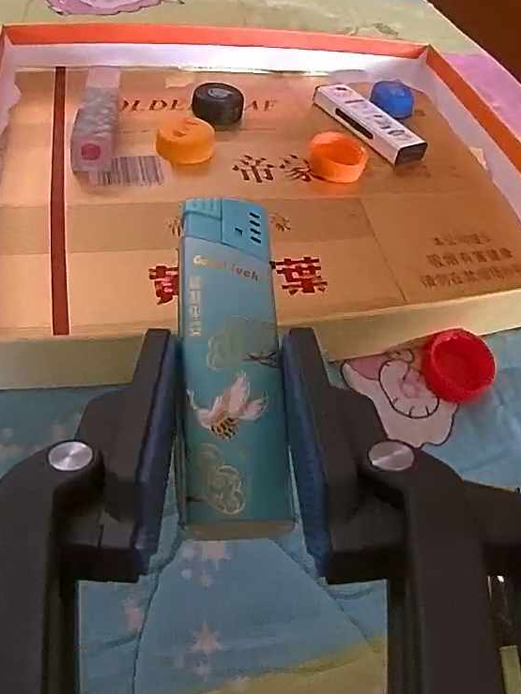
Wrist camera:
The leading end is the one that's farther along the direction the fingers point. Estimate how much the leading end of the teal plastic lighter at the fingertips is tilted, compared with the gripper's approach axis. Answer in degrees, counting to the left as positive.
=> 4
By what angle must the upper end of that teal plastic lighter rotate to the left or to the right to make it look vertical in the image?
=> turn it right by 3 degrees
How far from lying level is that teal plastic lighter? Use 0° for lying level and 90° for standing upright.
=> 10 degrees
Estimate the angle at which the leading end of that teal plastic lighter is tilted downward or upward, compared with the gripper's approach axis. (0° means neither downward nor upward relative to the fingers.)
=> up by 37 degrees
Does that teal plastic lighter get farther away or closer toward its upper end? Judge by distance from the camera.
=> farther away
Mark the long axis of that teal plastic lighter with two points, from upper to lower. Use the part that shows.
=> x=219, y=197 and x=239, y=539
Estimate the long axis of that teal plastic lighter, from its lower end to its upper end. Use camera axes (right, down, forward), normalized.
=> [-0.08, -0.92, 0.39]
